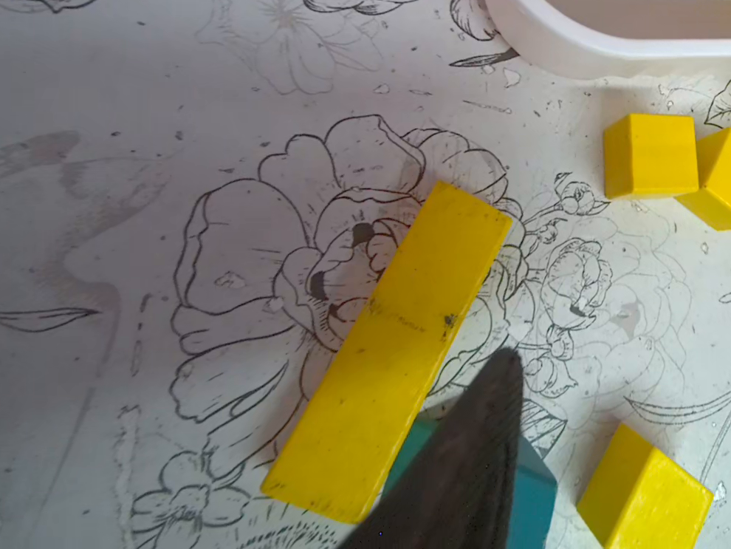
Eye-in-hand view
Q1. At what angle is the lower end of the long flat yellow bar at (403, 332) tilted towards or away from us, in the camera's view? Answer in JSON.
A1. {"direction": "away", "degrees": 6}

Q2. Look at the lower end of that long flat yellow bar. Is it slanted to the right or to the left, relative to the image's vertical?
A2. left

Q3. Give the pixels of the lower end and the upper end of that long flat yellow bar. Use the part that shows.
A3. (306, 511) and (475, 197)

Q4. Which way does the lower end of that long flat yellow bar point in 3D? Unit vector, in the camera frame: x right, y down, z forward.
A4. (-0.47, 0.88, 0.05)

